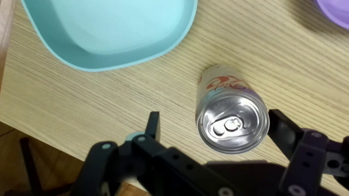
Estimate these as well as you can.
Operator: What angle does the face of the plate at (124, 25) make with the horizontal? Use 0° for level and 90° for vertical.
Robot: 4°
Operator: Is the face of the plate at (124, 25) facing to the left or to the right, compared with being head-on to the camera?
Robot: left
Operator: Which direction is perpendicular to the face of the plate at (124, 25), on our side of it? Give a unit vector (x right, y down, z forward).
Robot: [-0.12, 0.28, -0.95]
